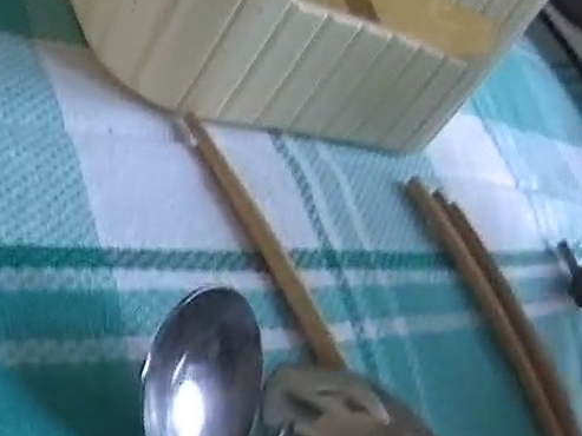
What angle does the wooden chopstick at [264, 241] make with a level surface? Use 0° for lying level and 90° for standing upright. 2 degrees
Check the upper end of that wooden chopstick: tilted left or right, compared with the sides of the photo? Left
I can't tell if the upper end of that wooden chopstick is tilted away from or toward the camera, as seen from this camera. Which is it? Away
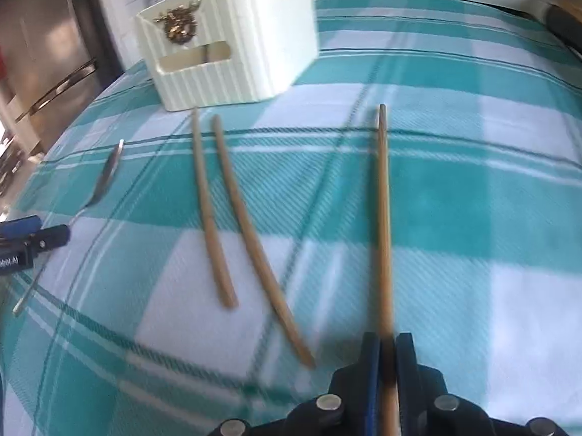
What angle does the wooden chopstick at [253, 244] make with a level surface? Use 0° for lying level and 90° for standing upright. 0 degrees
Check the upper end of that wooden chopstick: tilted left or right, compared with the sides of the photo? Left
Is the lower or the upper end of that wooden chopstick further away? Upper
